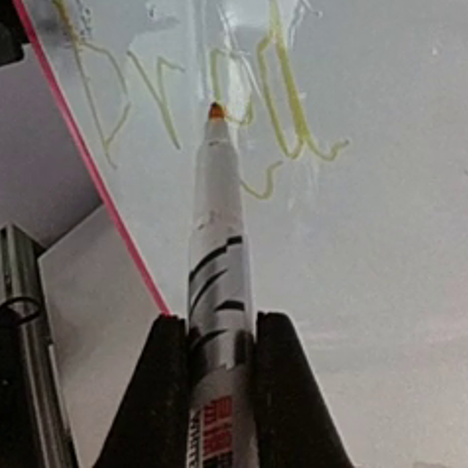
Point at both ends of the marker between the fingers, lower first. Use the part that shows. x=219, y=467 and x=219, y=105
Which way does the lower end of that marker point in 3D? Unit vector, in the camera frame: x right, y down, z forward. [0.02, 0.70, -0.71]
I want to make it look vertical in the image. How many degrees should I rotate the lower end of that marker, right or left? 0°
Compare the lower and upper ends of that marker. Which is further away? Upper
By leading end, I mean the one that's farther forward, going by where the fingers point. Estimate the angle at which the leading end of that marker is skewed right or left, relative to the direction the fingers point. 0°
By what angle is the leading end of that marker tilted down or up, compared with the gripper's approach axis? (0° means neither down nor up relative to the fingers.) 2° down
